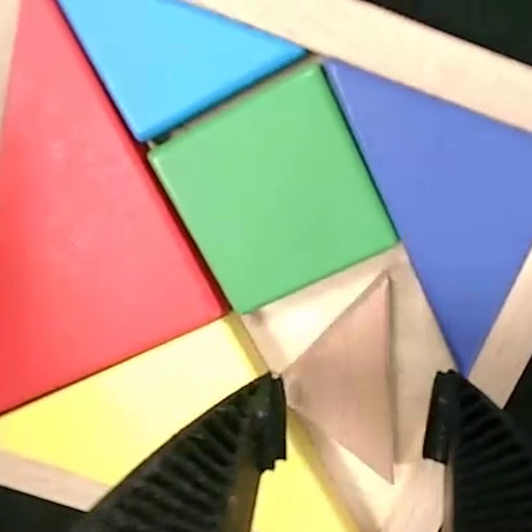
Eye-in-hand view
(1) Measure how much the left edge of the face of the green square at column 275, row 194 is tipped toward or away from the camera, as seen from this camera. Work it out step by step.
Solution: Normal (right, down, forward): (-0.14, 0.26, -0.95)
Result: away by 7°
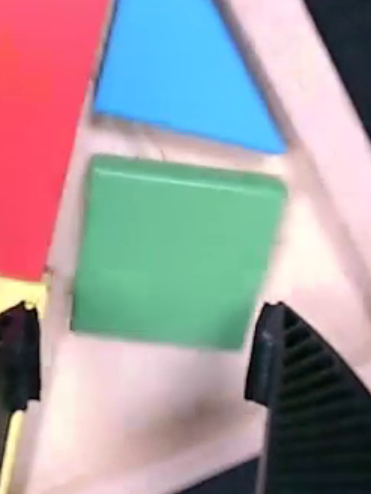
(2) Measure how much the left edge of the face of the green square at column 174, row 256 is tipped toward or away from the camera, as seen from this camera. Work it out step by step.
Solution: Normal (right, down, forward): (0.12, 0.44, -0.89)
Result: toward by 7°
